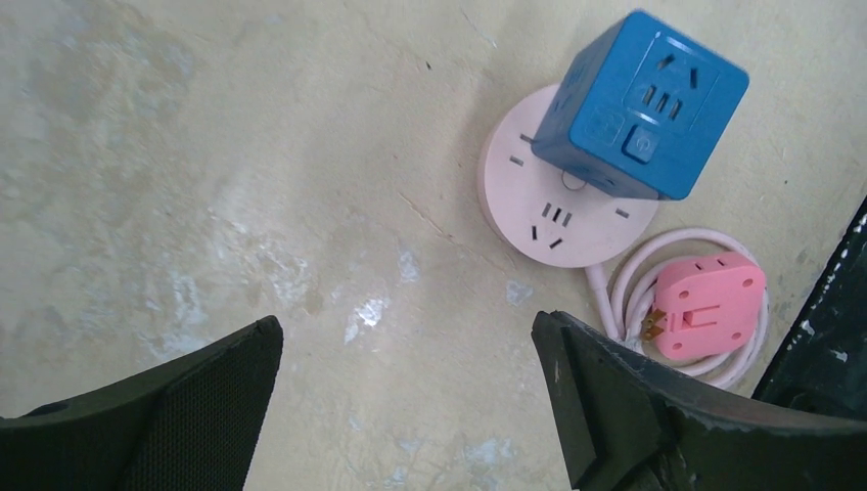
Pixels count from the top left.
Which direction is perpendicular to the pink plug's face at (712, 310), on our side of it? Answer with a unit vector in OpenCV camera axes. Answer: x=0.02, y=0.49, z=-0.87
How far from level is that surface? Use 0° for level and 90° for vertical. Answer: 21°
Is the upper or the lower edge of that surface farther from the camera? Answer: lower
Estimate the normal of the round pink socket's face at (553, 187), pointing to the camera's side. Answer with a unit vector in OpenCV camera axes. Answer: x=0.03, y=0.14, z=-0.99
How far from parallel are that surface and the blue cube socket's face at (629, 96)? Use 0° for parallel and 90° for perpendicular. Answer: 1°
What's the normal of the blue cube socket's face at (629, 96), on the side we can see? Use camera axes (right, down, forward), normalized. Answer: x=0.02, y=0.14, z=-0.99
